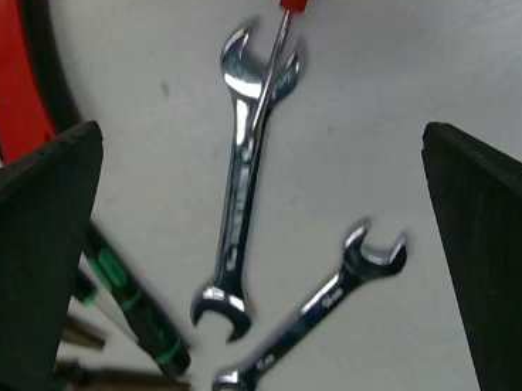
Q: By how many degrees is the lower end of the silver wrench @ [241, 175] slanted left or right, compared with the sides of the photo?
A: Left by 8°
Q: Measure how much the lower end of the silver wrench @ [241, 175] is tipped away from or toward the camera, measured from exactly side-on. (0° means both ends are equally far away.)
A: Away from the camera by 34°
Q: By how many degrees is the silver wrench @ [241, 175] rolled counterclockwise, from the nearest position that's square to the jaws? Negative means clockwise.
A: -10
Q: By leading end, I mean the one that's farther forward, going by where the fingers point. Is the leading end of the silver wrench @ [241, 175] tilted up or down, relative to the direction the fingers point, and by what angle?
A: Up by 61°
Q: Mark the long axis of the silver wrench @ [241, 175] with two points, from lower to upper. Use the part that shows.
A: [217, 341] and [263, 26]
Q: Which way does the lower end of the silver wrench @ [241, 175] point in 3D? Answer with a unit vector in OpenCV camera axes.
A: (-0.14, 0.82, 0.55)
